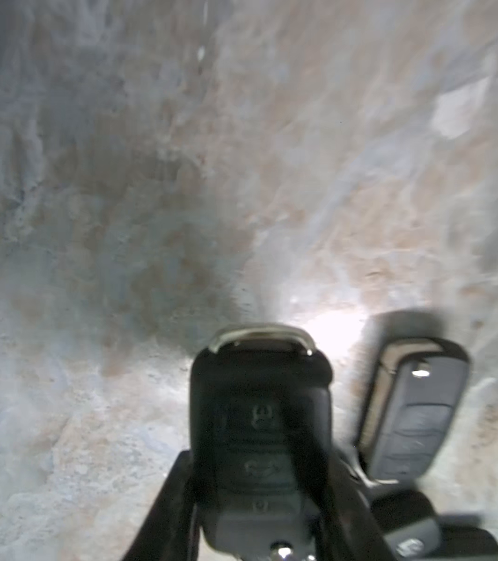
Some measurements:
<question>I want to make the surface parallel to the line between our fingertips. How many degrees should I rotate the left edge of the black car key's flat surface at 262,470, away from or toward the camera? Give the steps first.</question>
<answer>Normal (right, down, forward): [-0.07, 0.17, -0.98]
Line between the fingertips: [1.00, 0.00, -0.02]
Result: Turn it toward the camera by 3°.</answer>
